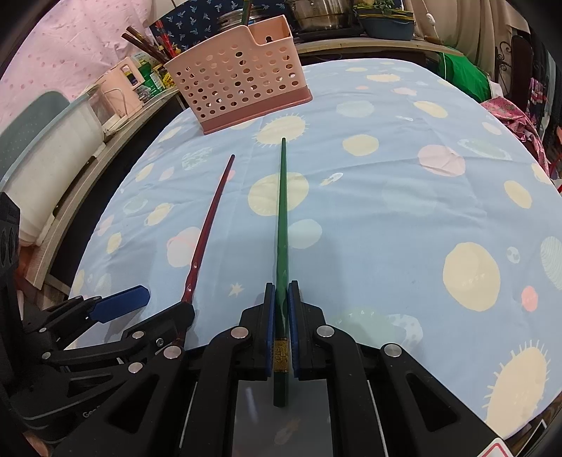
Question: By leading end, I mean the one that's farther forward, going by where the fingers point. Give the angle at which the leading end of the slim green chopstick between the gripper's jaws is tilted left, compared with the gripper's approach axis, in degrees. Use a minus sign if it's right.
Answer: 0

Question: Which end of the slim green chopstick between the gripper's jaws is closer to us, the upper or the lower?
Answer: Lower.

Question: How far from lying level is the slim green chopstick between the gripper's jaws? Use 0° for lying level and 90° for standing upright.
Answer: 5°.

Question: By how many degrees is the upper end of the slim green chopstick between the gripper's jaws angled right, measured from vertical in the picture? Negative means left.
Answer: 0

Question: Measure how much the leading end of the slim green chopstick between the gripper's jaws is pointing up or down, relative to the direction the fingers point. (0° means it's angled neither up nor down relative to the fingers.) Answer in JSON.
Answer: {"direction": "up", "degrees": 35}

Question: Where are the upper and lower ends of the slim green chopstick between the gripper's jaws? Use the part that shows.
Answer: (283, 137) and (281, 406)

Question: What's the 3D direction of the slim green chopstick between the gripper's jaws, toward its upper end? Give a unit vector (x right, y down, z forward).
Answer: (0.01, -0.75, 0.67)

